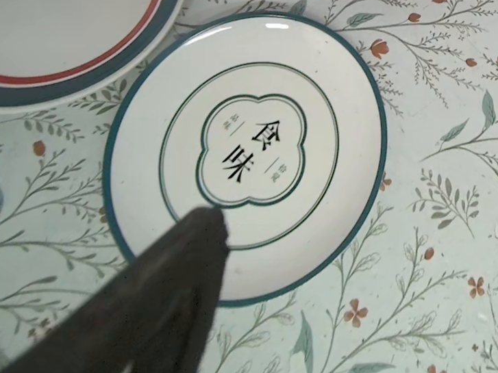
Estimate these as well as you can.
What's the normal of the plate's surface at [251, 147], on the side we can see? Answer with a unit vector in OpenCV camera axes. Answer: x=-0.12, y=-0.13, z=-0.98
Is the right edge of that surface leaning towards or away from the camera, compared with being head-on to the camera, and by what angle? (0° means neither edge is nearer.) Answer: 7 degrees towards
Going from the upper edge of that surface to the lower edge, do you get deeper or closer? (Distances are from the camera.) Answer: Closer
